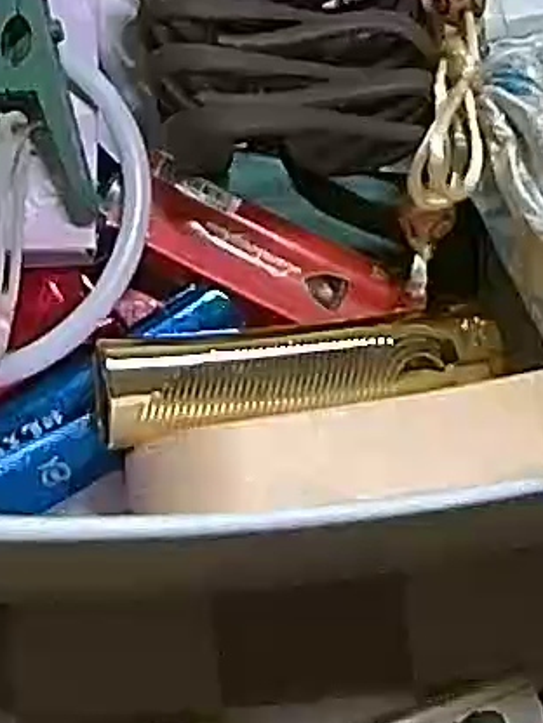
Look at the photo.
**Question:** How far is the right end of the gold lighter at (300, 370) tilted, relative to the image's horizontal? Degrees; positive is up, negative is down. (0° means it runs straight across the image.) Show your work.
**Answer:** Ends: right (503, 335); left (96, 394)
Result: 8

